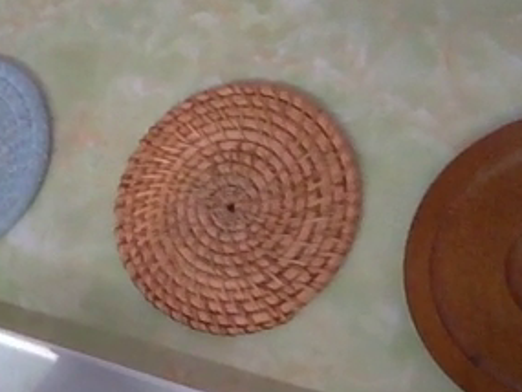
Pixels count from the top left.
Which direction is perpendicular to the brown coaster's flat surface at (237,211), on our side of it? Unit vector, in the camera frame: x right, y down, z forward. (-0.31, -0.24, -0.92)
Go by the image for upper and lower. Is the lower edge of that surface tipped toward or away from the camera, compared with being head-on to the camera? Toward
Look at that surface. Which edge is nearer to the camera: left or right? Right
